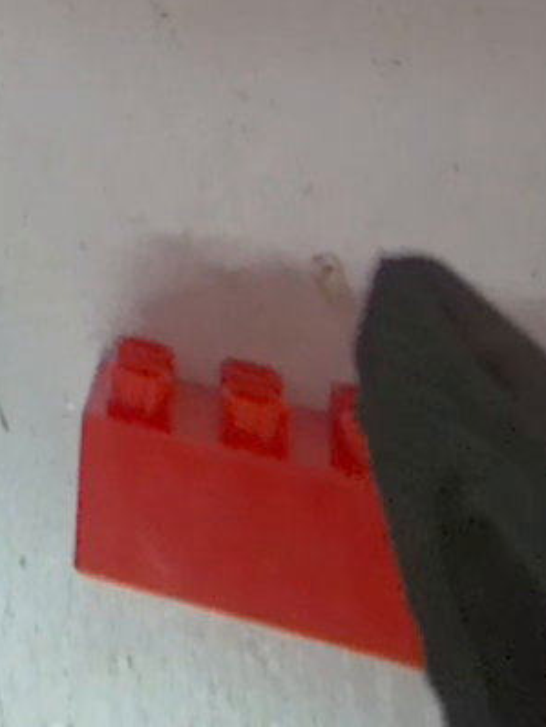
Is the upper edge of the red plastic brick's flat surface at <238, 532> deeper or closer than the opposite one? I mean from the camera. Closer
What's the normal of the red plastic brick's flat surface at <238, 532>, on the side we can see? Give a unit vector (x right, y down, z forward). x=0.01, y=0.14, z=-0.99
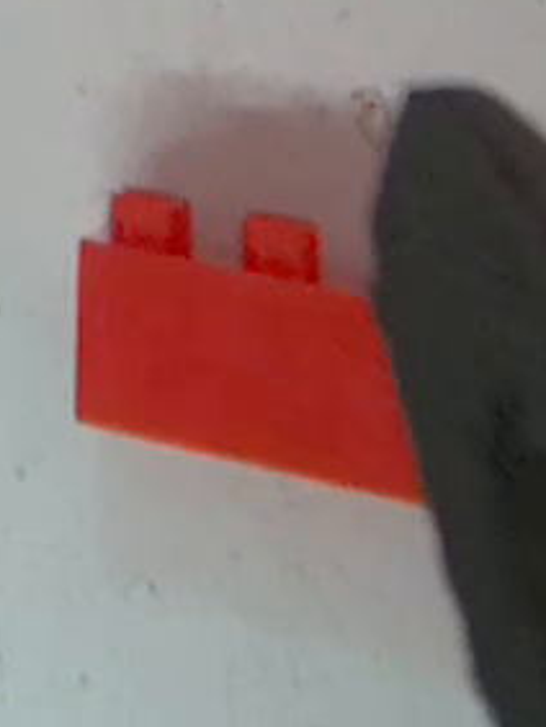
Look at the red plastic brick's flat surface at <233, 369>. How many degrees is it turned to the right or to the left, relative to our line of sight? To the left by 4 degrees
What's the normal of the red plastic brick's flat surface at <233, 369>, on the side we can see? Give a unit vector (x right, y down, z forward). x=-0.05, y=0.05, z=-1.00
